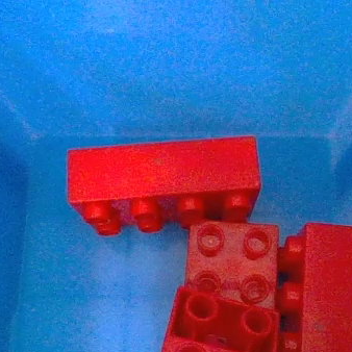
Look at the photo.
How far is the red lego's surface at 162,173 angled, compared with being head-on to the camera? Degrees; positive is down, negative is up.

-23

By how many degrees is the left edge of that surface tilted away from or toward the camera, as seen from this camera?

6 deg away from the camera

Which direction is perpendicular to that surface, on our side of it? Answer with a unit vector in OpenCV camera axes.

[-0.07, -0.38, -0.92]

